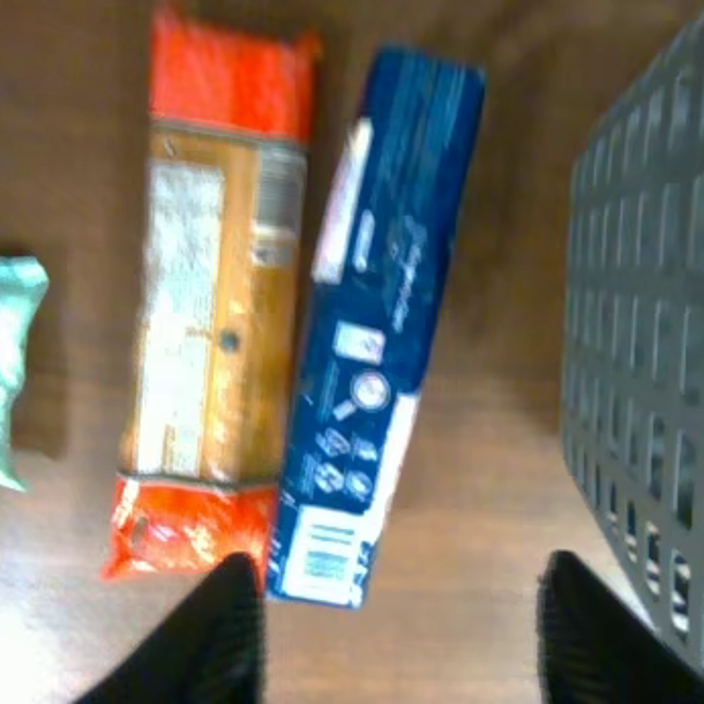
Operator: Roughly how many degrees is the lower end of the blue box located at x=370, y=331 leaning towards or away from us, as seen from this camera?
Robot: away by 5°
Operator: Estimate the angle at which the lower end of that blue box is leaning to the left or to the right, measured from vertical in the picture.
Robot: left by 11°
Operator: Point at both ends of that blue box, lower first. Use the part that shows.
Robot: x=319, y=604 and x=422, y=54
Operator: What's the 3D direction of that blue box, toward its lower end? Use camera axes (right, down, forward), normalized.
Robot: [-0.18, 0.98, 0.11]
